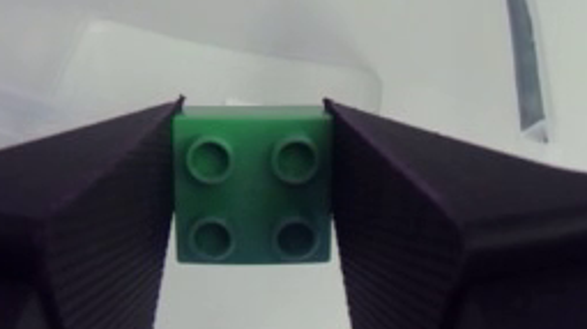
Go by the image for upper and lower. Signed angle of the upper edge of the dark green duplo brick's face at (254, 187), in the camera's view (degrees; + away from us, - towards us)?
-23
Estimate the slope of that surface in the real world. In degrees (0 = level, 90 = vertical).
41 deg
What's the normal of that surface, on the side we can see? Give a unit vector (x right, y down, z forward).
(0.06, 0.34, -0.94)
